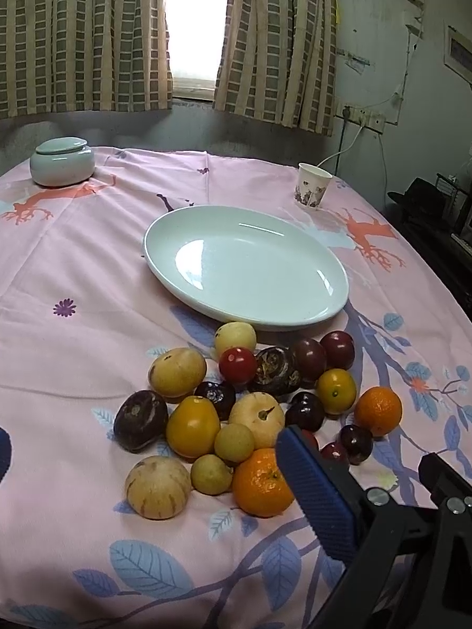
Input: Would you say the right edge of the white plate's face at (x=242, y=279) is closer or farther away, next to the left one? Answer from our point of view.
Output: farther away
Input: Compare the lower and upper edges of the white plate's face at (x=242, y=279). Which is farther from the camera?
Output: upper
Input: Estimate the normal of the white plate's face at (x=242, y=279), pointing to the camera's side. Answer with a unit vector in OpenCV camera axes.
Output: x=0.22, y=-0.73, z=-0.64
